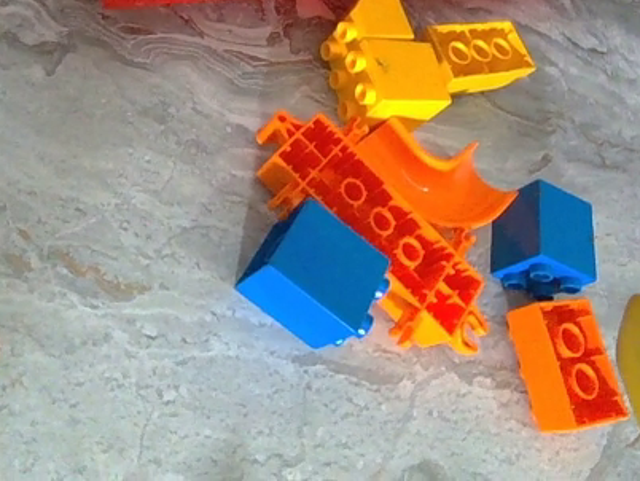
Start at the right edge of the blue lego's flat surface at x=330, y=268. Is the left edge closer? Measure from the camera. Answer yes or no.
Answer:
Yes.
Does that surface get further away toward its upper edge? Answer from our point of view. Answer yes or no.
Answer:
Yes.
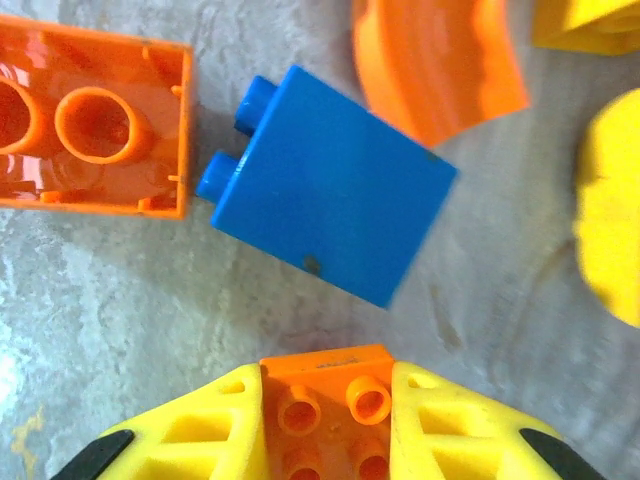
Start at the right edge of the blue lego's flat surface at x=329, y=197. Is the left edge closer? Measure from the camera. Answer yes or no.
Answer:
Yes.
